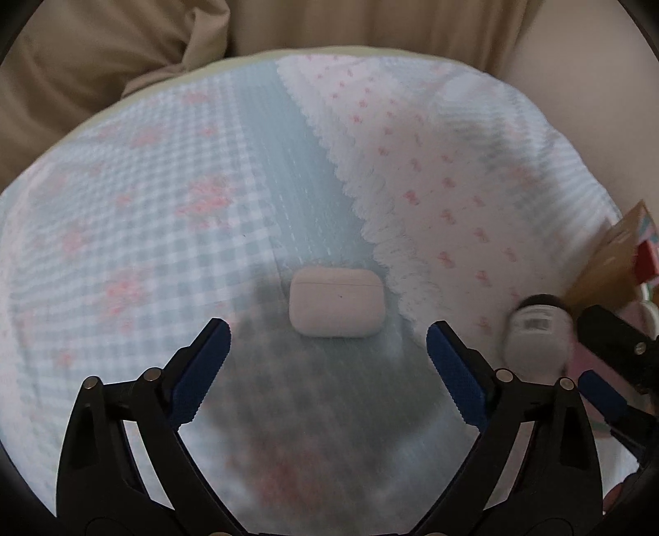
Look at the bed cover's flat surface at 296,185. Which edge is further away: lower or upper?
Upper
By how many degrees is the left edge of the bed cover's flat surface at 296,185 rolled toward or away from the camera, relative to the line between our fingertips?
Toward by 4 deg
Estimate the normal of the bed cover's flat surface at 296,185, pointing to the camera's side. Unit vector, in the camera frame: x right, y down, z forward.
x=0.08, y=-0.40, z=-0.91
